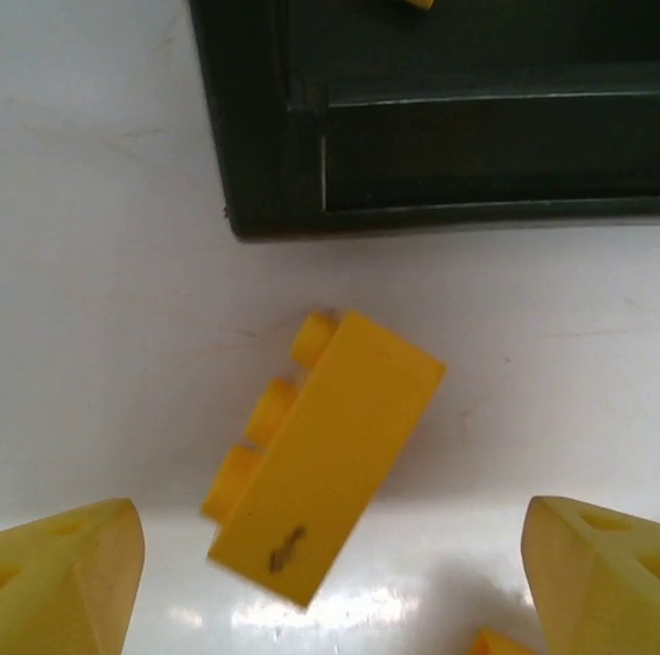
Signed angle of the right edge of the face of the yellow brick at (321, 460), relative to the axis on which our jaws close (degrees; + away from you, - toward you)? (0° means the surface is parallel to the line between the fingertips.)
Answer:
2
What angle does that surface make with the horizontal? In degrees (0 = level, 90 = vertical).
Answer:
2 degrees
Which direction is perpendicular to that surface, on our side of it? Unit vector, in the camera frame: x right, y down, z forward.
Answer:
(0.04, 0.04, -1.00)
